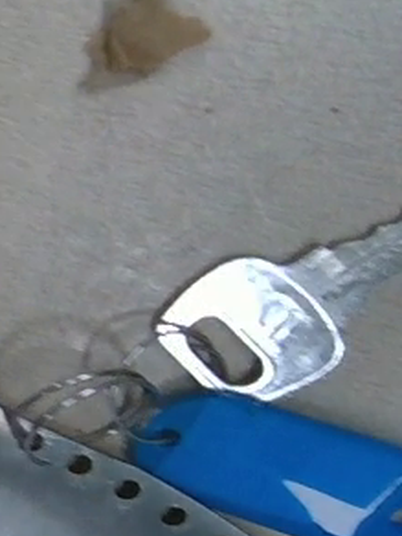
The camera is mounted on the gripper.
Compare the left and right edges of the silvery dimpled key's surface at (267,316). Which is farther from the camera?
Right
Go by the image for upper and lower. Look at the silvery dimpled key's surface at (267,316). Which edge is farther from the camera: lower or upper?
Lower
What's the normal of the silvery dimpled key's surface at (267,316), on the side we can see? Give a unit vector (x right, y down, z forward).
(0.33, 0.33, -0.88)
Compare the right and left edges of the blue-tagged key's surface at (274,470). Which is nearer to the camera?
Left
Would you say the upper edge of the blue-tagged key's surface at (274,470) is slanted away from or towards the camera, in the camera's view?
Towards
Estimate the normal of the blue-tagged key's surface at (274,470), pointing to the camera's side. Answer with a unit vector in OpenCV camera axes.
(0.30, 0.32, -0.90)
